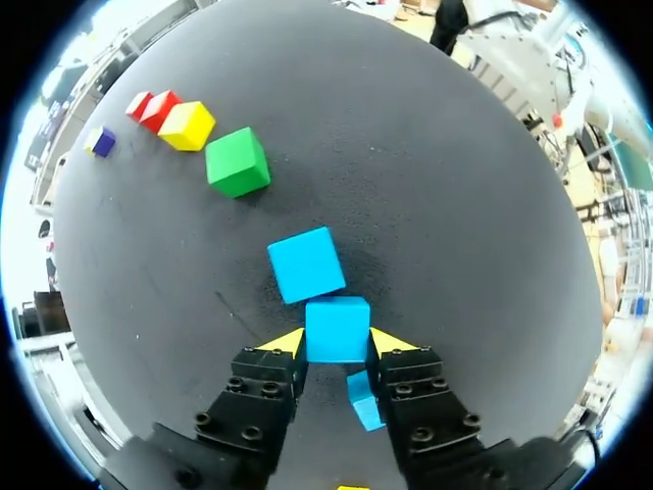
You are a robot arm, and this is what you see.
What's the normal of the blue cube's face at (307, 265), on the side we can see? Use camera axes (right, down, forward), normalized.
x=-0.05, y=-0.09, z=-1.00
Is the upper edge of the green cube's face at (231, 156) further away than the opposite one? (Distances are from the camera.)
yes
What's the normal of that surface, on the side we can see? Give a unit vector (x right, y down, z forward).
x=-0.04, y=-0.08, z=-1.00
